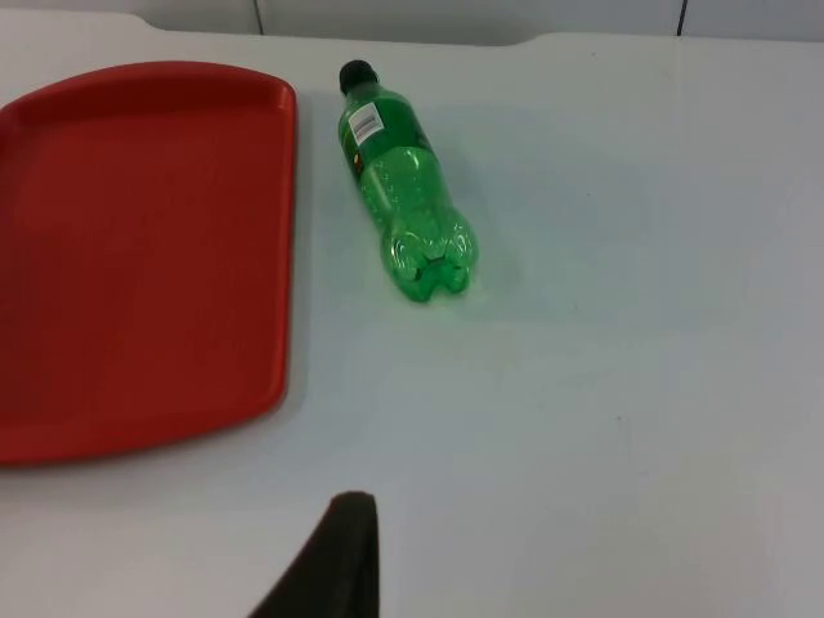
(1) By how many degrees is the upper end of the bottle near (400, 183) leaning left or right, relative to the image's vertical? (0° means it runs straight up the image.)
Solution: 20 degrees left
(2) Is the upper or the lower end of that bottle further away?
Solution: The upper end
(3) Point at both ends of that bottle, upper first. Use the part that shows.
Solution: (354, 60) and (442, 298)
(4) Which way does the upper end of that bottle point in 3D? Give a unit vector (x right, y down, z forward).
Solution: [-0.27, -0.79, 0.55]
